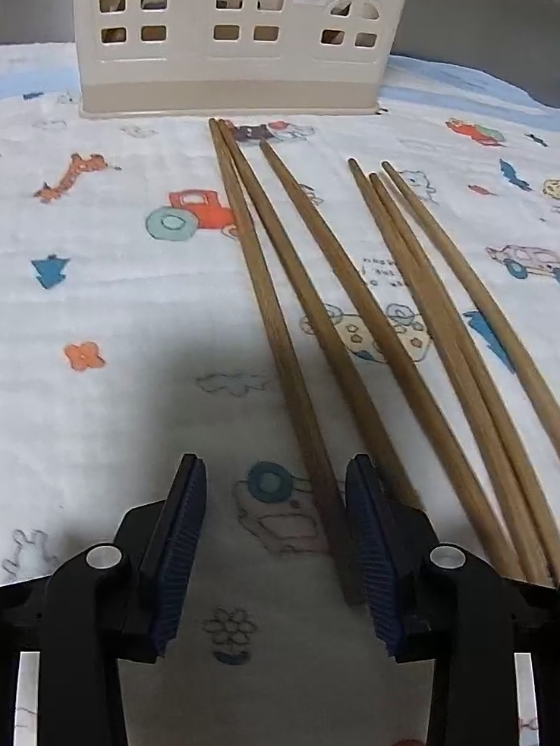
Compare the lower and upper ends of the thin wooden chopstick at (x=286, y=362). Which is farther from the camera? The upper end.
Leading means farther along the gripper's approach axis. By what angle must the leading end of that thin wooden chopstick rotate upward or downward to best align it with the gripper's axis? Turn it downward by 42 degrees.
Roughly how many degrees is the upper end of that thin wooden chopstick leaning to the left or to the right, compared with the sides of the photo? To the left by 17 degrees.
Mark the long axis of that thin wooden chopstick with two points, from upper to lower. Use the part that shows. (x=212, y=119) and (x=359, y=604)
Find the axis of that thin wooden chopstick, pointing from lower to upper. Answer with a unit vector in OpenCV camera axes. (-0.25, -0.85, 0.47)
